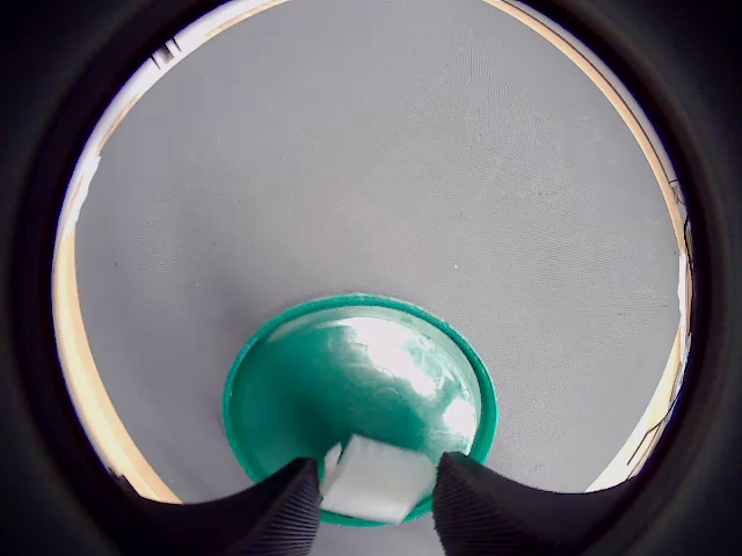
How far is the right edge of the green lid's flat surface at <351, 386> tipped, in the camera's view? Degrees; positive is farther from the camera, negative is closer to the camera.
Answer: -3
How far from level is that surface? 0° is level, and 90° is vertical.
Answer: 1 degree.
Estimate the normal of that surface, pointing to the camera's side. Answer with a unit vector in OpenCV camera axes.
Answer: (0.01, -0.05, -1.00)
